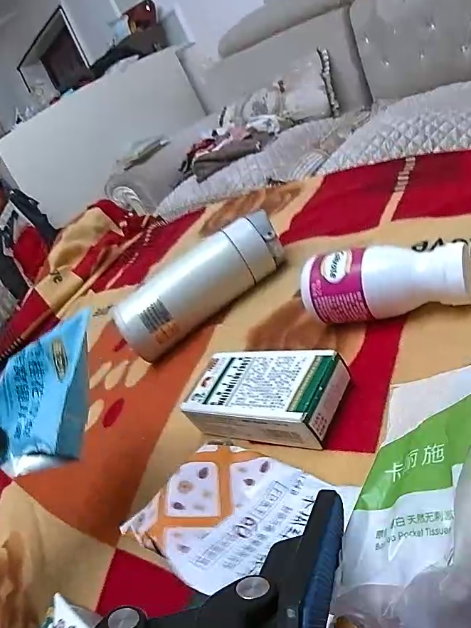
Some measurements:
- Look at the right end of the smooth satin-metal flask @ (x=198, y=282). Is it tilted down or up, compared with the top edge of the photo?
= Up
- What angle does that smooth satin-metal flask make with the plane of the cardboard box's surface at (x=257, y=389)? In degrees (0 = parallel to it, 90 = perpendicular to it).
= 0°
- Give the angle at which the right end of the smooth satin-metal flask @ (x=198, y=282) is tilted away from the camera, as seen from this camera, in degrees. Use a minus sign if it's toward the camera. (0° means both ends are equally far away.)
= 0
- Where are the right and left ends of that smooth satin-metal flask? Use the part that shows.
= (x=275, y=228) and (x=126, y=342)
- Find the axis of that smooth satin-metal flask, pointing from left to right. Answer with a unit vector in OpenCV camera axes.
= (0.80, -0.60, 0.03)
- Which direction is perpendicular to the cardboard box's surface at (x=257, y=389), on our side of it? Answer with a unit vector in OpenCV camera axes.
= (-0.52, -0.73, -0.45)
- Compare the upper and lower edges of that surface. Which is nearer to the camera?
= The lower edge
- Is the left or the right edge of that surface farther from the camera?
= The left edge
